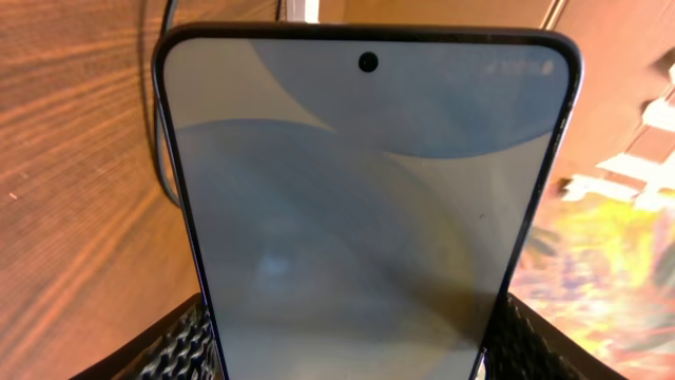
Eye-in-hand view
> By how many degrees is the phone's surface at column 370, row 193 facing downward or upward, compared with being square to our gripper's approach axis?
downward by 2 degrees
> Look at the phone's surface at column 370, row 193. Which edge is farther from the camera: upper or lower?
the lower edge
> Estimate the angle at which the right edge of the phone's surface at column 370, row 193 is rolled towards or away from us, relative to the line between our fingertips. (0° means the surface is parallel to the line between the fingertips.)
0 degrees
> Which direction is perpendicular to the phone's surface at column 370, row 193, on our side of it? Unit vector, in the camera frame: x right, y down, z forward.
(-0.01, 0.47, -0.88)
